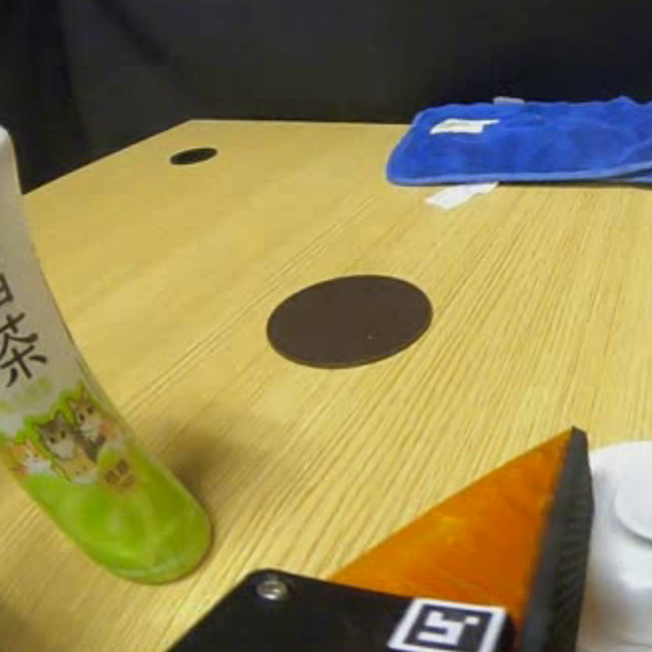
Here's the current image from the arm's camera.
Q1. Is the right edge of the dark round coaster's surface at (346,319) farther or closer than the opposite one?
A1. Closer.

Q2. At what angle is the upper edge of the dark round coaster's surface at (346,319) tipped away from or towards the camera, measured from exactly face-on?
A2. 57 degrees away.

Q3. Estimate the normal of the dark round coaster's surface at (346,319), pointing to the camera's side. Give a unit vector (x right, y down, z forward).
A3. x=-0.21, y=-0.82, z=-0.54

